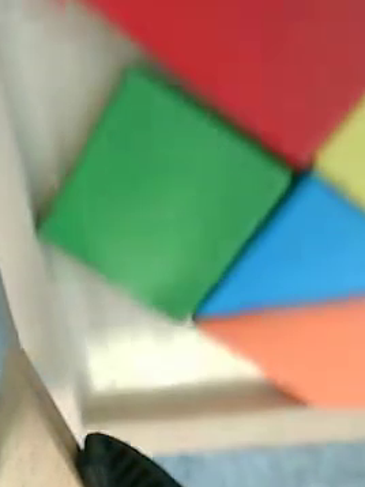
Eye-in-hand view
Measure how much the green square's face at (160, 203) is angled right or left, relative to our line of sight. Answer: 0°
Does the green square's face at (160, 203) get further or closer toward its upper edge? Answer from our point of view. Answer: closer
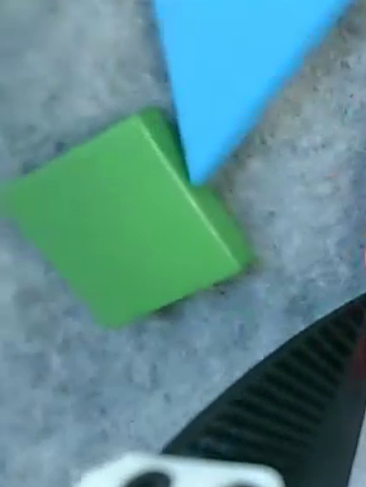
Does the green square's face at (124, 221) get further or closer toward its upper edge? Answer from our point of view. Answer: closer
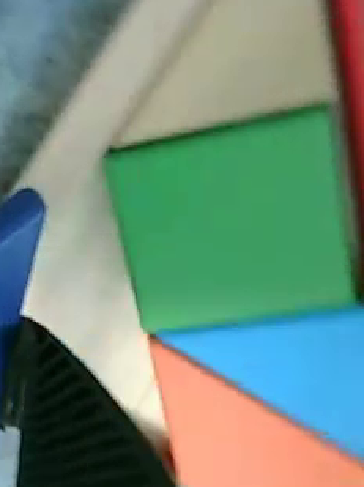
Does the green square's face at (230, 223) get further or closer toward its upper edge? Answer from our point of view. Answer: closer
